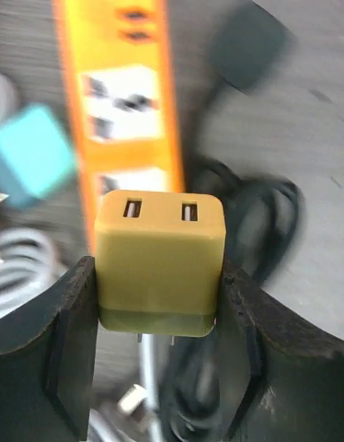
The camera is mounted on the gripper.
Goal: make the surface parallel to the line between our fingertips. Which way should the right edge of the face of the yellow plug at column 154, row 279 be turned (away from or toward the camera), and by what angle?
turn it away from the camera by 3 degrees

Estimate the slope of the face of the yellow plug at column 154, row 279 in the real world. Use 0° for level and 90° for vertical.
18 degrees

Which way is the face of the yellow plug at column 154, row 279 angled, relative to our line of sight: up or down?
down

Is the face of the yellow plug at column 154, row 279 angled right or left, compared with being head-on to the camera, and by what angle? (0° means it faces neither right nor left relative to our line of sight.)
left by 5 degrees

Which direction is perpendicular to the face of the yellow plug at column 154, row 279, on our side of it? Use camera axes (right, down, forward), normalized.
x=-0.03, y=0.43, z=-0.90

